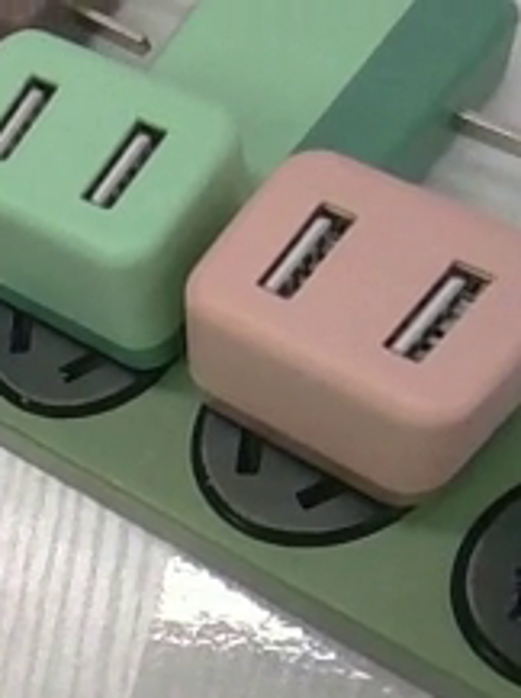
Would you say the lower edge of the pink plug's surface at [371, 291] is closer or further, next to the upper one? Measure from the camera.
closer

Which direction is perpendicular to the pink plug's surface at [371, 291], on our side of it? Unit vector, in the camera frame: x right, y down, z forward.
[-0.02, -0.31, -0.95]

